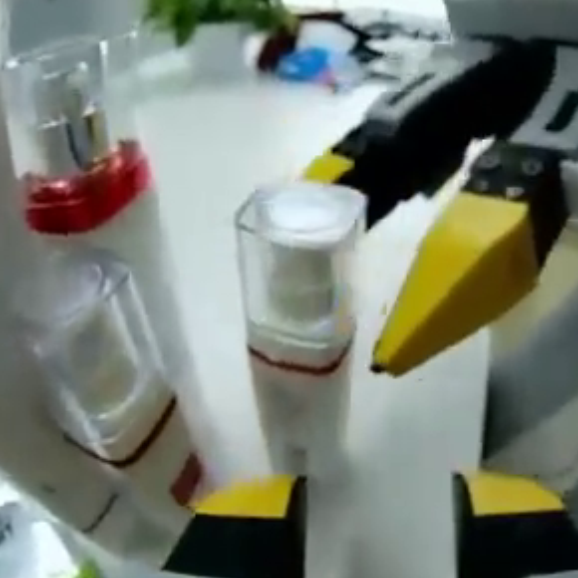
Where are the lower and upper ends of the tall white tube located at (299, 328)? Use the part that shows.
(302, 473) and (301, 182)
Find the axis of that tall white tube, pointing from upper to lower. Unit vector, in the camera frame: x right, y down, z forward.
x=0.01, y=0.82, z=0.57
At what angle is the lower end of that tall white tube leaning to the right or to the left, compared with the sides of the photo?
0°
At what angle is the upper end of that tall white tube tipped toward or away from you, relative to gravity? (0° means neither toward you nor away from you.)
4° away
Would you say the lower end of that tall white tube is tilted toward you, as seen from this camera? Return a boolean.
false
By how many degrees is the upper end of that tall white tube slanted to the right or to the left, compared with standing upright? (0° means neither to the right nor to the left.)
1° right
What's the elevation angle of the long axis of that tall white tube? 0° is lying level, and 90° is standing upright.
86°
